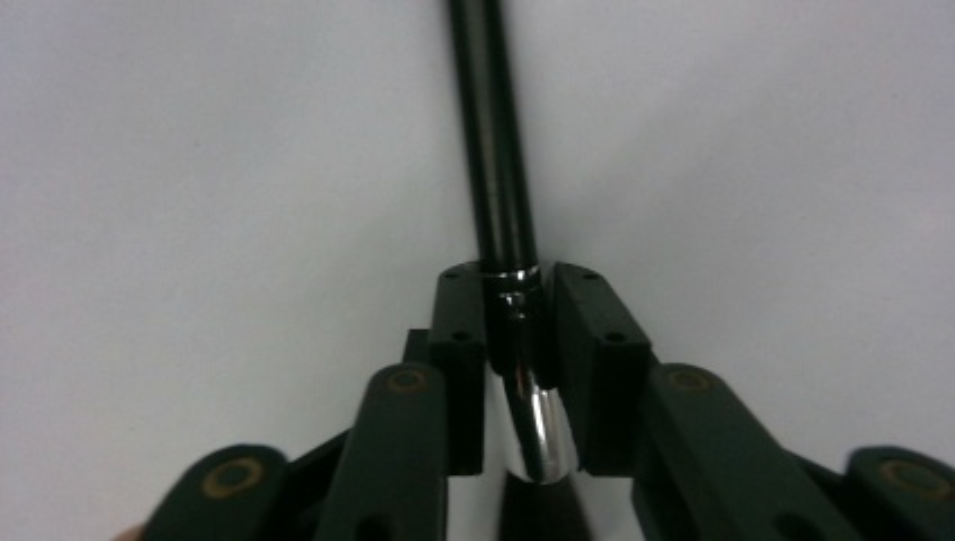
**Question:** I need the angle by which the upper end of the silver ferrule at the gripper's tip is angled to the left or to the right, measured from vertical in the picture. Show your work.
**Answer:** Ends: upper (512, 270); lower (541, 484)
Result: 8° left

